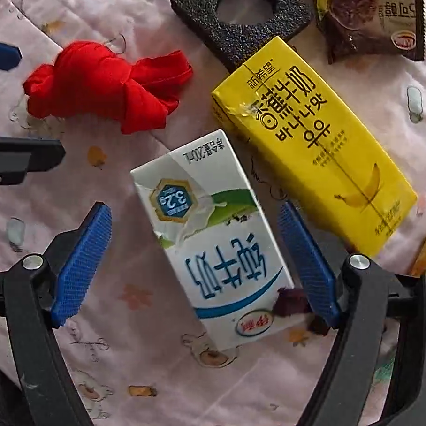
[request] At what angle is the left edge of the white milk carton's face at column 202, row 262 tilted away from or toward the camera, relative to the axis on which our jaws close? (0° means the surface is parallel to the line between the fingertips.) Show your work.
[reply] Normal (right, down, forward): (-0.10, 0.16, -0.98)
Line between the fingertips: (1.00, -0.01, 0.07)
Result: 10° away
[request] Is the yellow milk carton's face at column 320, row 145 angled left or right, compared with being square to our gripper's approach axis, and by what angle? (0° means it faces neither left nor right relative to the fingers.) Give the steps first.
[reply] Normal (right, down, forward): (-0.04, 0.11, -0.99)
Fingers: (-0.07, -0.52, 0.85)
Result: 7° left
